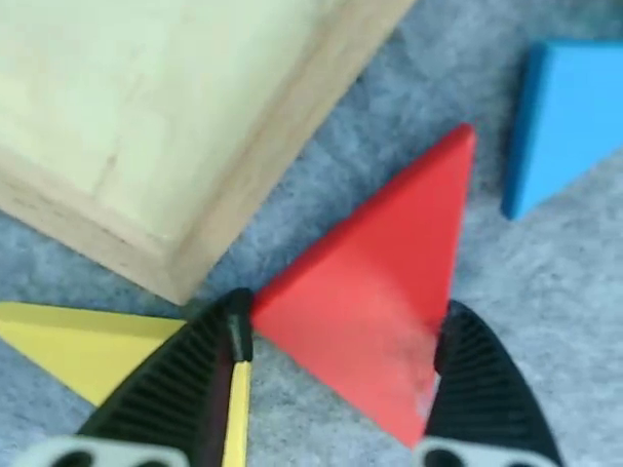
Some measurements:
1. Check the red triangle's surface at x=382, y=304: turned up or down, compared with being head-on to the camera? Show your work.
Normal (right, down, forward): (-0.04, 0.54, -0.84)
Result: down
